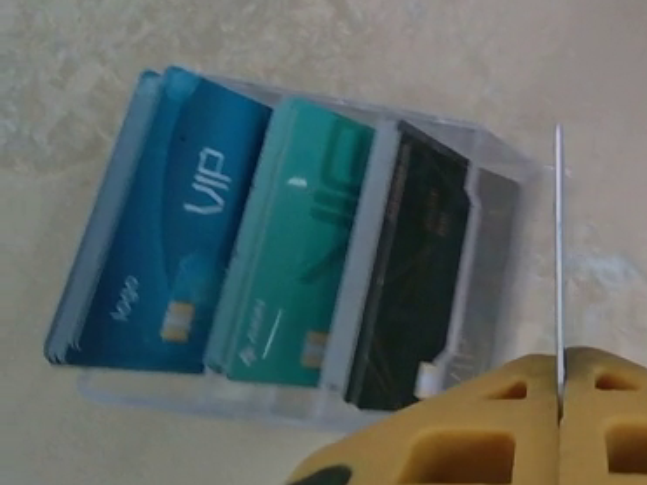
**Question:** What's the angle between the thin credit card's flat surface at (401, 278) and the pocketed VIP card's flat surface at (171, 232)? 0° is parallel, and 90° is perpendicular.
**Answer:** 3°

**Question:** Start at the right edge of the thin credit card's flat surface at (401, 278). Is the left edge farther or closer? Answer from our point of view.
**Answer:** closer

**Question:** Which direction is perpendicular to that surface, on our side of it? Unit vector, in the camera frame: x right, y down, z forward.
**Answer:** x=0.55, y=0.01, z=-0.84

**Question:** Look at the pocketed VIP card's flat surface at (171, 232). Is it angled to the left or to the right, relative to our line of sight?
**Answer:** right

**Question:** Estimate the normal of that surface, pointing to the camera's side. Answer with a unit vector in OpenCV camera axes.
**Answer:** x=0.60, y=0.03, z=-0.80

